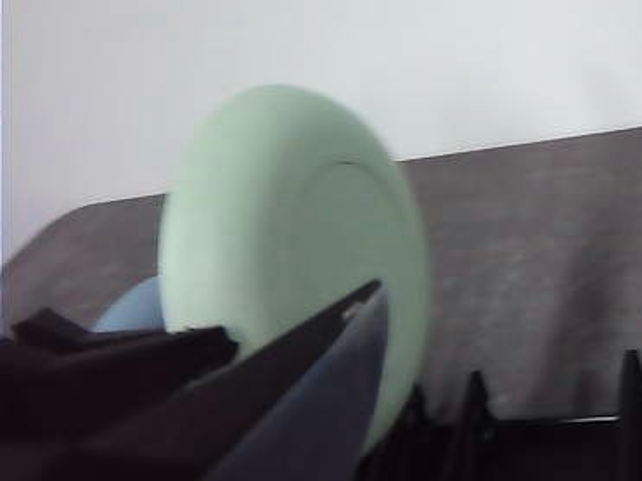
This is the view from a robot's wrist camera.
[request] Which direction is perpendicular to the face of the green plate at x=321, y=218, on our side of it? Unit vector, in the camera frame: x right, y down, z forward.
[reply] [0.80, -0.12, -0.58]
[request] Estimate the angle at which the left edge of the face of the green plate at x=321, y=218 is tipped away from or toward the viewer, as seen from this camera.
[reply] 54 degrees toward the viewer
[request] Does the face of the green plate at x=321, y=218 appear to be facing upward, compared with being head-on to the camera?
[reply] yes
